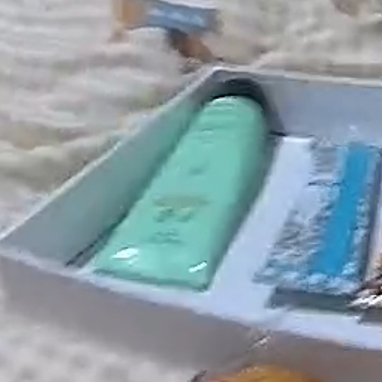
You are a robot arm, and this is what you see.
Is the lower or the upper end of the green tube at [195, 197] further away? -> The upper end.
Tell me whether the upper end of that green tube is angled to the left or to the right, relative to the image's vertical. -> To the right.
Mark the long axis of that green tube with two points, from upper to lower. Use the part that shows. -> [253, 97] and [136, 295]
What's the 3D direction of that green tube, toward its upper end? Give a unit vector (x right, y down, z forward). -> x=0.38, y=-0.67, z=0.63
